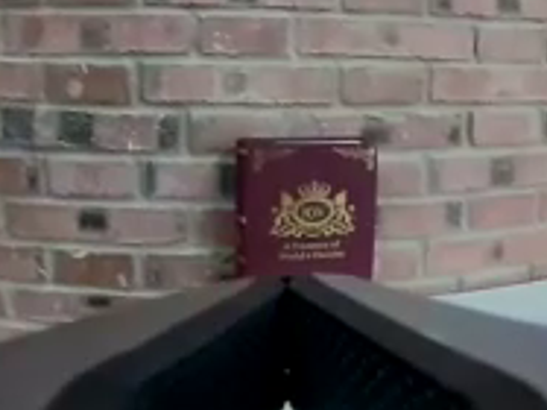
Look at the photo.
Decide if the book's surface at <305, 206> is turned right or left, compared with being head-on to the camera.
Right.
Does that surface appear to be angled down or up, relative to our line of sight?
Down.
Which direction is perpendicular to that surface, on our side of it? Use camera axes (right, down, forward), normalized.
x=0.14, y=0.28, z=-0.95
